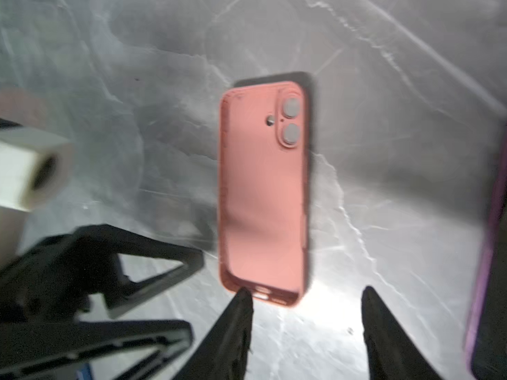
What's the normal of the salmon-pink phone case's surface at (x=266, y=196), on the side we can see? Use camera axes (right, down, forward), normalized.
x=-0.54, y=0.11, z=-0.83
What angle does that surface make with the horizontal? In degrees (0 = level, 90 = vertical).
1°
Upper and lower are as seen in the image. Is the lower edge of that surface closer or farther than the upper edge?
Farther
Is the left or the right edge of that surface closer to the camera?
The right edge
